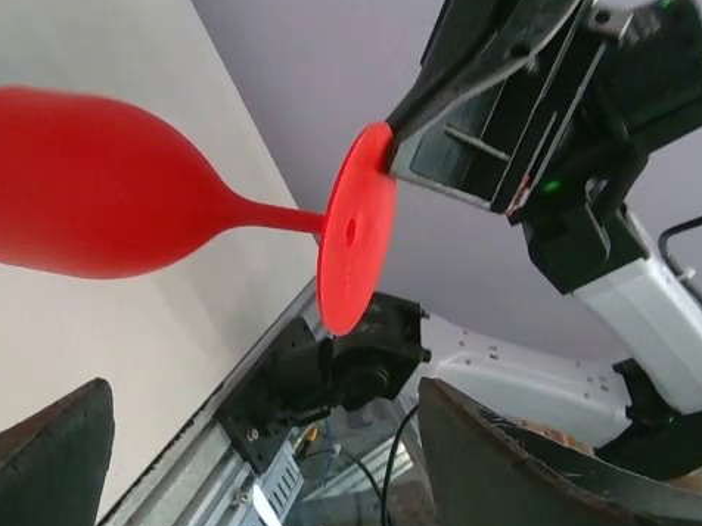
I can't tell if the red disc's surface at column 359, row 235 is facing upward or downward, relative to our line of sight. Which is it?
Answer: Down.
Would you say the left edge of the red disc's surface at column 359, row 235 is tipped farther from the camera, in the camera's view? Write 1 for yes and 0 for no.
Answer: 0
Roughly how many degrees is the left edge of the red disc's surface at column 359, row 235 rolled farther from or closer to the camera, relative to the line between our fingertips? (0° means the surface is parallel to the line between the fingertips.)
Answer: Closer by 60°.
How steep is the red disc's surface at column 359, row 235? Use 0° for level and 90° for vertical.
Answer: 32°.
